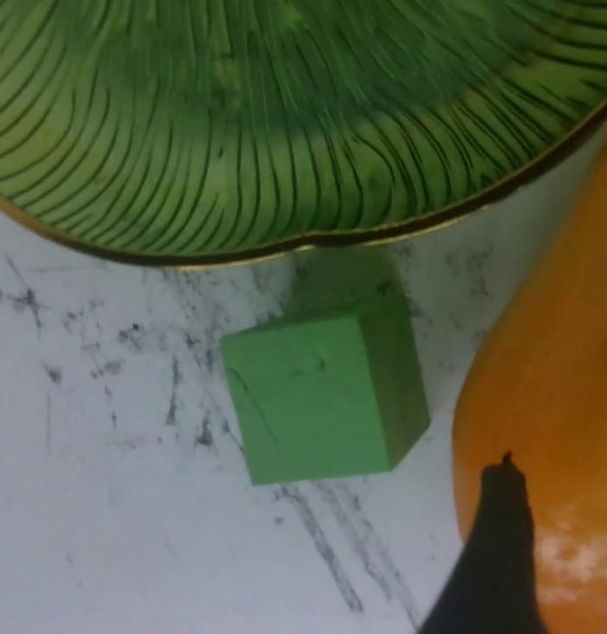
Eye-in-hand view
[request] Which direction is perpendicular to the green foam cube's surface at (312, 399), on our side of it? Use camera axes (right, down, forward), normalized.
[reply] x=-0.40, y=0.15, z=-0.90
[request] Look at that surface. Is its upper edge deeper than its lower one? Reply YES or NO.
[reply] NO
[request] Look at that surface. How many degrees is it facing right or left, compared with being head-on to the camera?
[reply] 24 degrees left.
